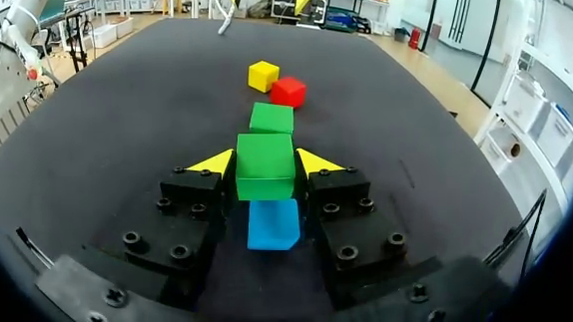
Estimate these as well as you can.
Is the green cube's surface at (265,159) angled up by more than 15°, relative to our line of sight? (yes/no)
Yes
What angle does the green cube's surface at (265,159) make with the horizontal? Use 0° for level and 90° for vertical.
5°
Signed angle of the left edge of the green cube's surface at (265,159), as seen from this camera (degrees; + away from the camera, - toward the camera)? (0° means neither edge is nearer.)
0
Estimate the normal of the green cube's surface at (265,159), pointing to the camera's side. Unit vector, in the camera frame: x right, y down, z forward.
[0.06, -0.63, -0.77]
